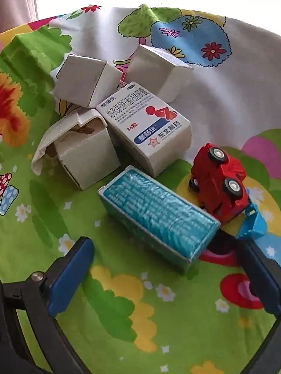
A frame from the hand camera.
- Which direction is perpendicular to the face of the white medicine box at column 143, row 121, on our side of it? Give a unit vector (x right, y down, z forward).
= x=-0.13, y=-0.28, z=-0.95
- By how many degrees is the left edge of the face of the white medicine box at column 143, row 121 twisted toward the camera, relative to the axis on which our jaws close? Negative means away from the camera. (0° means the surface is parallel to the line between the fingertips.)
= 0
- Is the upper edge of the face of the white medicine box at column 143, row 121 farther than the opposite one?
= Yes.
